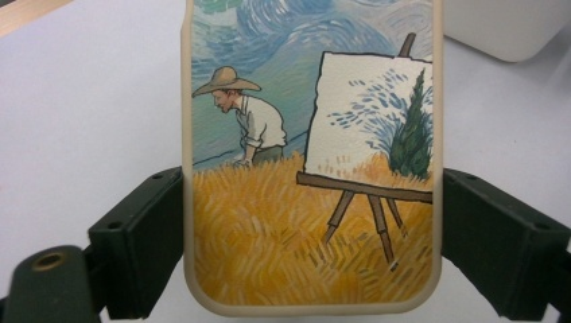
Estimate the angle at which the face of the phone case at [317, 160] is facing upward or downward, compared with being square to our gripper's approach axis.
17 degrees up
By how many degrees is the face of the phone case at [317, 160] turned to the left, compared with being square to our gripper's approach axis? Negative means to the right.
1
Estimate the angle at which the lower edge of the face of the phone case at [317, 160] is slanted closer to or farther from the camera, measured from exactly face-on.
1 degree farther
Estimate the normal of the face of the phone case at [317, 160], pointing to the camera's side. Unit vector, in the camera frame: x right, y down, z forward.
(-0.01, 0.01, -1.00)
